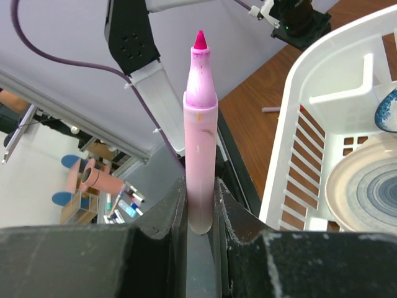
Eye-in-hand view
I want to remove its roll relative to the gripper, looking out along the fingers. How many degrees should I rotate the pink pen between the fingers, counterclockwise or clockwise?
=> 0°
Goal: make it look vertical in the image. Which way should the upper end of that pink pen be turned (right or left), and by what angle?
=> 0°
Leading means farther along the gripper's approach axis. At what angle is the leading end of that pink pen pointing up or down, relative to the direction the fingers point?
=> Up by 73°
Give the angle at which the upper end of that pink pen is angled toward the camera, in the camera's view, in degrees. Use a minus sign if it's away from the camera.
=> 34
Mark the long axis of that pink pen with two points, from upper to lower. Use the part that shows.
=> (201, 30) and (200, 234)
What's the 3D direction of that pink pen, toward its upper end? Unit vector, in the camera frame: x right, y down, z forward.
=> x=0.00, y=-0.85, z=-0.53
